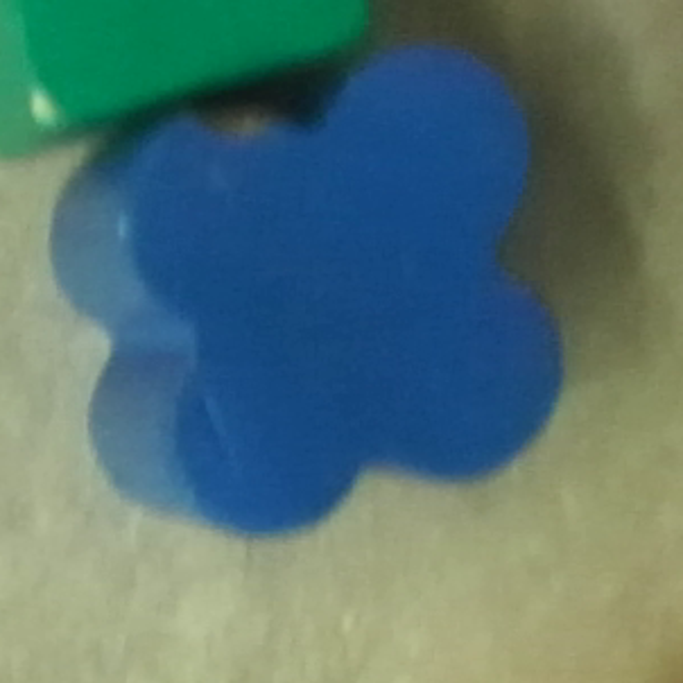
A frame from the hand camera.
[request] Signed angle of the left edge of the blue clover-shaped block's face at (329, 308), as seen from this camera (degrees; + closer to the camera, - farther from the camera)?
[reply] 17
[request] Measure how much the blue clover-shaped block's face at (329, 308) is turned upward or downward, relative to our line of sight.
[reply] Upward by 3°
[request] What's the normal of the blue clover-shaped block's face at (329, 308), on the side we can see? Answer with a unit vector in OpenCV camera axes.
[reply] [0.30, -0.04, -0.95]
